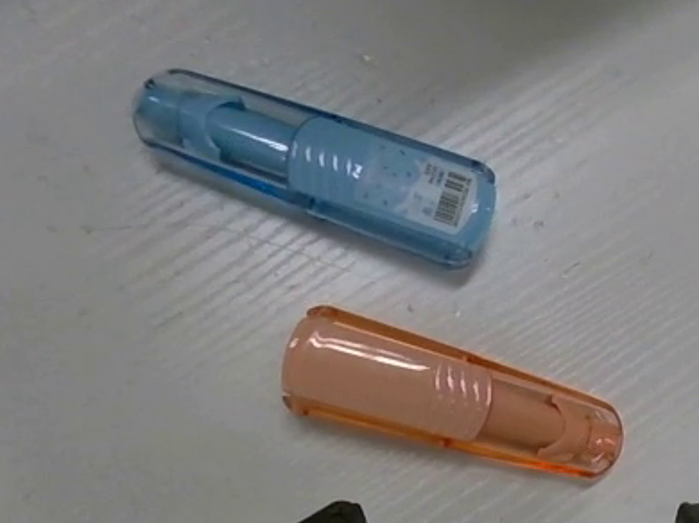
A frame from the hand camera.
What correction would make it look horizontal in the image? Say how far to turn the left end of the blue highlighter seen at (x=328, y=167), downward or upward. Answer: Turn it 20° downward.
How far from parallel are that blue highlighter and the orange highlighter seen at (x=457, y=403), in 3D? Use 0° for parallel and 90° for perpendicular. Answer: 7°.
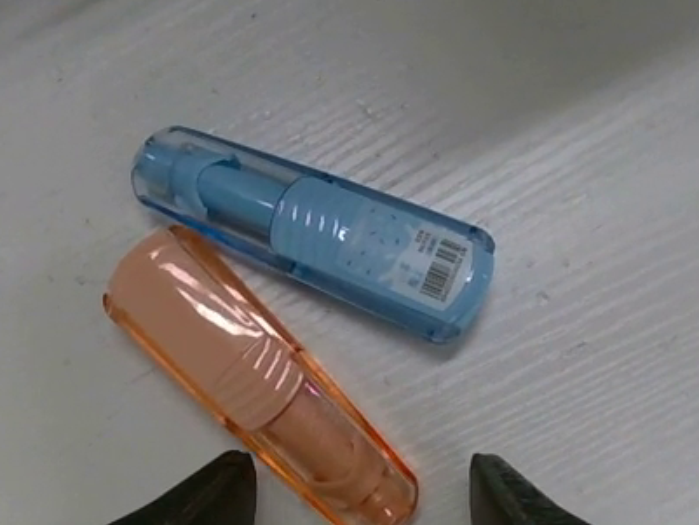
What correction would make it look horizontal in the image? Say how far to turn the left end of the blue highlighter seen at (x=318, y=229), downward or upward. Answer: Turn it 23° downward.
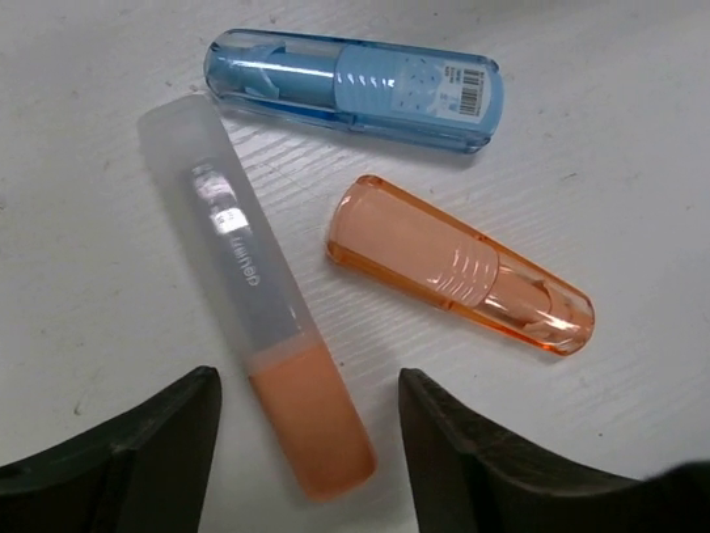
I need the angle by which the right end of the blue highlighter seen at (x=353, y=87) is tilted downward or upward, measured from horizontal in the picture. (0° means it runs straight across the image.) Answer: 10° downward.
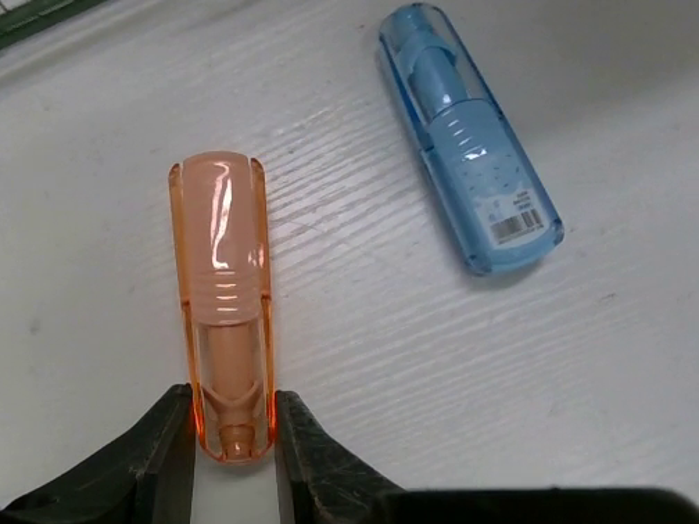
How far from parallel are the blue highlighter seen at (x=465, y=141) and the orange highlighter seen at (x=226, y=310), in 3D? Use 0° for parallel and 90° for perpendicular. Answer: 18°.
